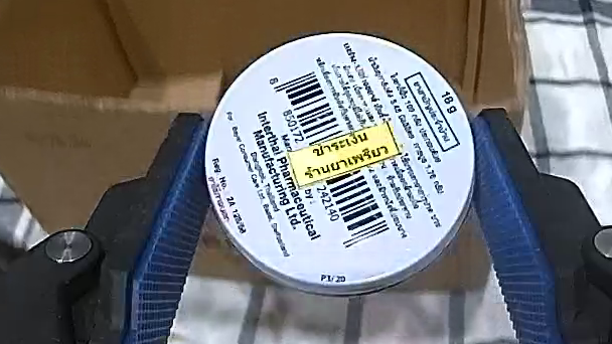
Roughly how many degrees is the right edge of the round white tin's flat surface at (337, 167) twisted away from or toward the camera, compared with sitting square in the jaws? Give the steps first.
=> Normal (right, down, forward): x=-0.08, y=-0.22, z=-0.97
Line between the fingertips: x=1.00, y=0.01, z=-0.05
Result: toward by 2°
